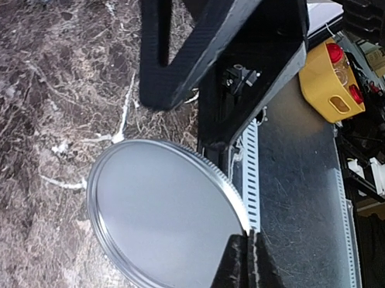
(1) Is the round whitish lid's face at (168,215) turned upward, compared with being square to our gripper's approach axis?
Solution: yes
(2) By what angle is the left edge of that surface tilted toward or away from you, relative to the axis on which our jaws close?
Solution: away from me by 4 degrees
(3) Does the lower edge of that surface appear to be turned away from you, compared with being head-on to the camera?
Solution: yes
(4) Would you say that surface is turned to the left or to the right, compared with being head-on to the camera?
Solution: to the left
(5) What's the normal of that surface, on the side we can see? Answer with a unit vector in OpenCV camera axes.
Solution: x=-0.27, y=0.12, z=-0.95
